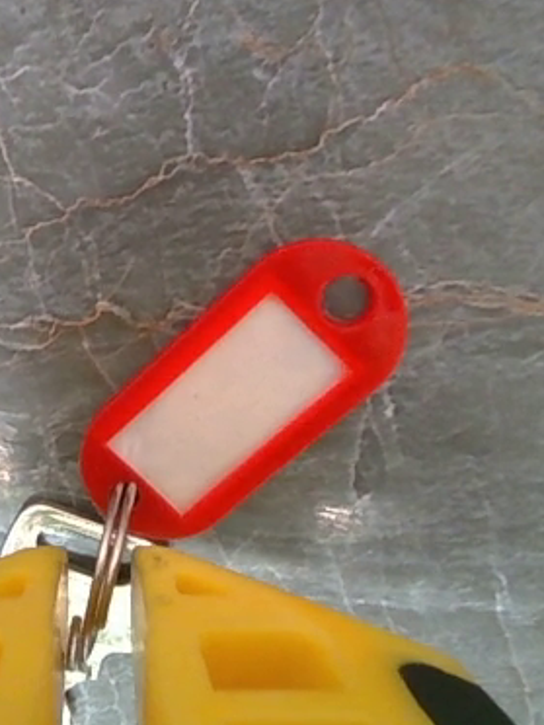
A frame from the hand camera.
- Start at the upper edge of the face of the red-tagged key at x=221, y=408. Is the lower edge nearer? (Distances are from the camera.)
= No
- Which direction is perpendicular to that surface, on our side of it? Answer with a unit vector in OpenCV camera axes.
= (0.05, 0.32, -0.95)
